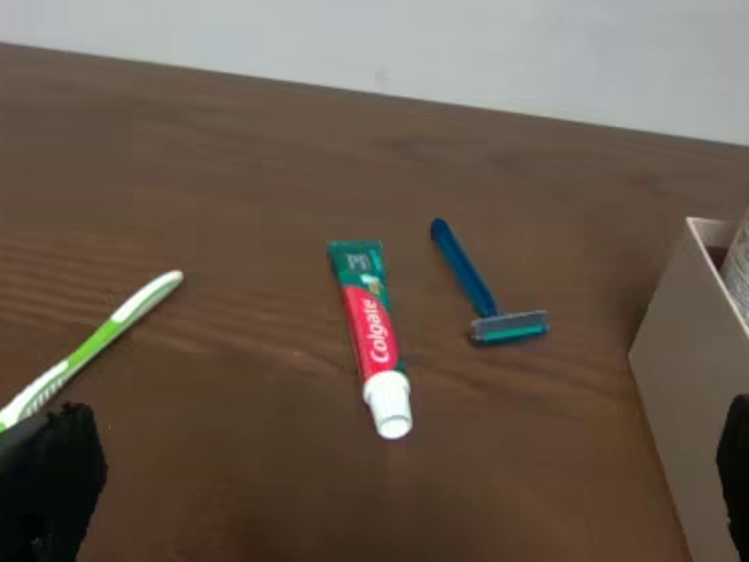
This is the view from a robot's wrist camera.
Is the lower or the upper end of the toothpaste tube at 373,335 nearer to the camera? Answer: the lower end
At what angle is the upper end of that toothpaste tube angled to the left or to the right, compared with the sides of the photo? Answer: 12° to the left
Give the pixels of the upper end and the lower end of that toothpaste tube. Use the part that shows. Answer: 352,237 and 396,438
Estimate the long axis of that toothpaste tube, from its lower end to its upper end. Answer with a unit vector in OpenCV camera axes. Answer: (-0.16, -0.63, 0.76)
